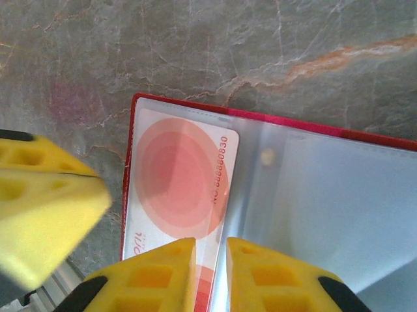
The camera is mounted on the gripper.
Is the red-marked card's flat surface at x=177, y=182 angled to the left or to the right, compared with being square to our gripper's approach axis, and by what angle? left by 37°
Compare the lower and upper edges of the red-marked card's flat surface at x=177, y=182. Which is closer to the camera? upper
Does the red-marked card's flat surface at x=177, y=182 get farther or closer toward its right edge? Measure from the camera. closer
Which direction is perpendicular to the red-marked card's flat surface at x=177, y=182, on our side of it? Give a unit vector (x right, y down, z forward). [-0.58, 0.10, -0.81]
